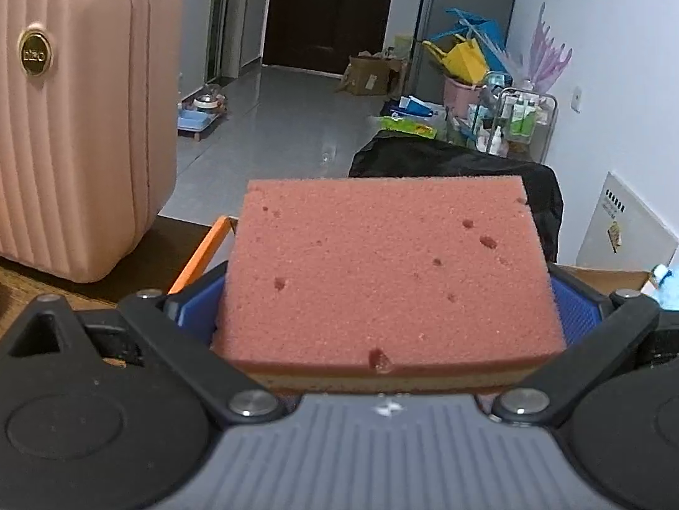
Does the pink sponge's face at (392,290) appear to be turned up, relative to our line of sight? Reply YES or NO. YES
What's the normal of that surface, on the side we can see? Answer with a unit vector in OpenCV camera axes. x=-0.02, y=-0.62, z=-0.79
